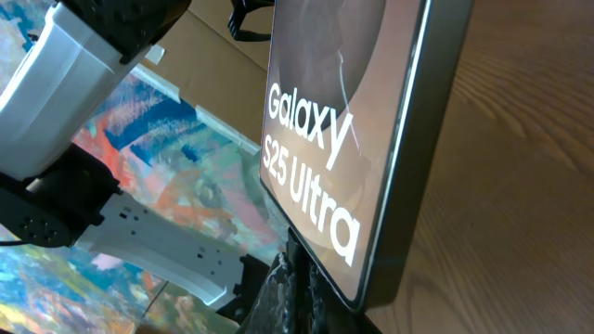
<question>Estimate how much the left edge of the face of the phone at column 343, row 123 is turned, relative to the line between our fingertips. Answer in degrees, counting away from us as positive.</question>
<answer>67</answer>
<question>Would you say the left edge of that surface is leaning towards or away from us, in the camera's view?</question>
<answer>Away.</answer>
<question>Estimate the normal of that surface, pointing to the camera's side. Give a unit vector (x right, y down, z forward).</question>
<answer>[-0.92, -0.02, -0.40]</answer>
